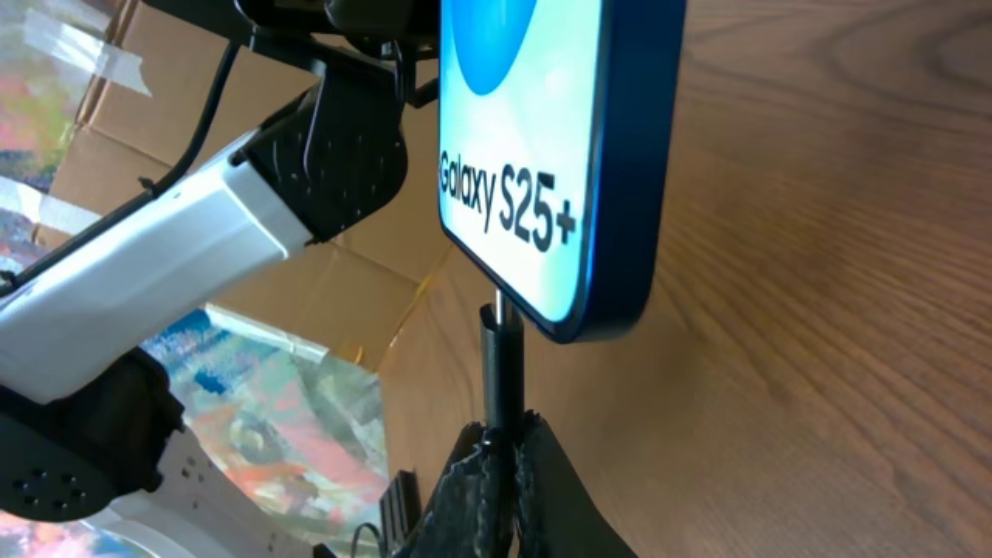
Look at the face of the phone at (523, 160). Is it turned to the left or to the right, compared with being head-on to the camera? To the left.
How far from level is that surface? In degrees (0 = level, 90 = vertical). 28 degrees.
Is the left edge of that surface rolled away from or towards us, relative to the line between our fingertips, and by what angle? Away from us by 69 degrees.
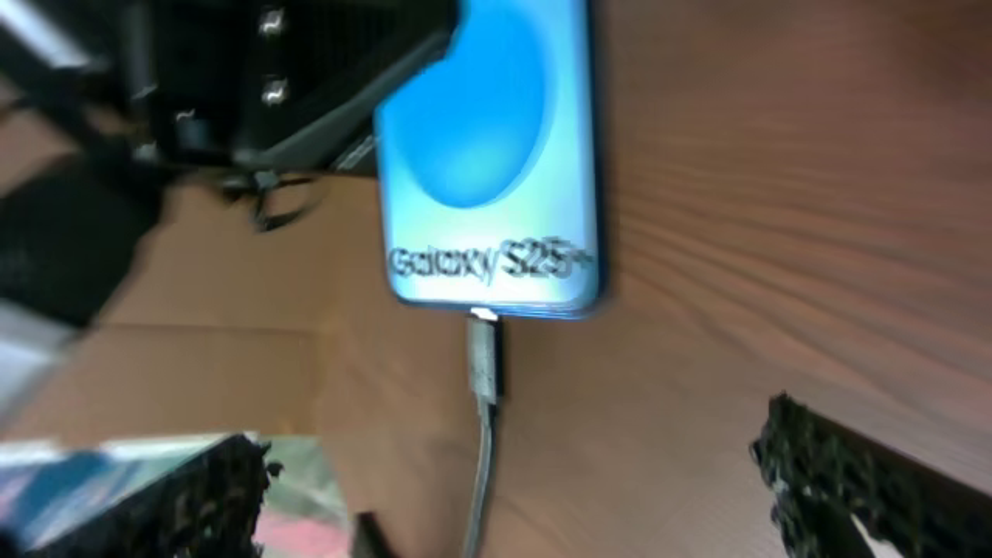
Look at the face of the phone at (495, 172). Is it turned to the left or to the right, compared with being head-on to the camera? To the left.
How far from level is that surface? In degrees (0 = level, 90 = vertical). 24 degrees.
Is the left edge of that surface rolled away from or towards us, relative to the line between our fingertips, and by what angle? Away from us by 36 degrees.
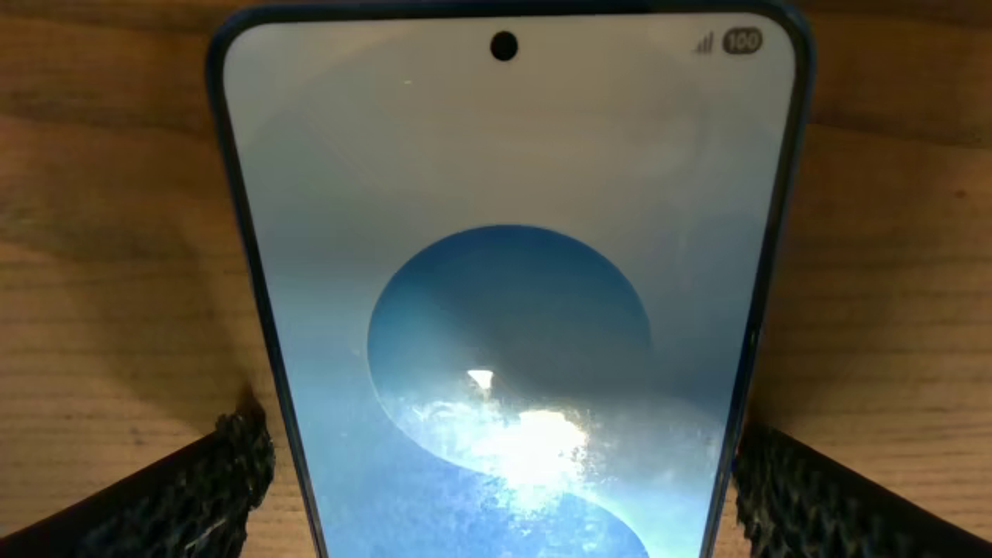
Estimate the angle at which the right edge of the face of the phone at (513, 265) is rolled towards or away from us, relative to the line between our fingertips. 0 degrees.
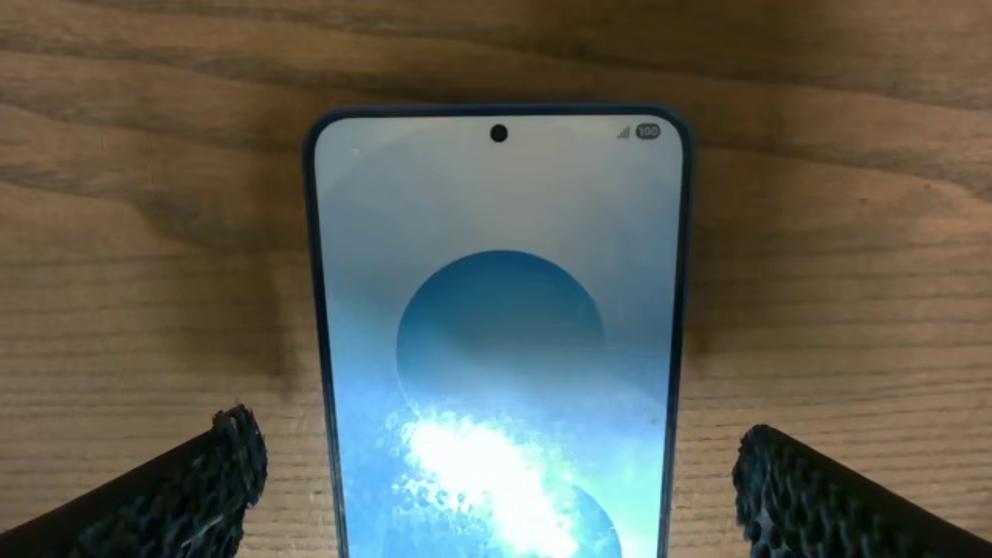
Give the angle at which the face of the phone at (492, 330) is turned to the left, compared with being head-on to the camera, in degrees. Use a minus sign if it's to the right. 0
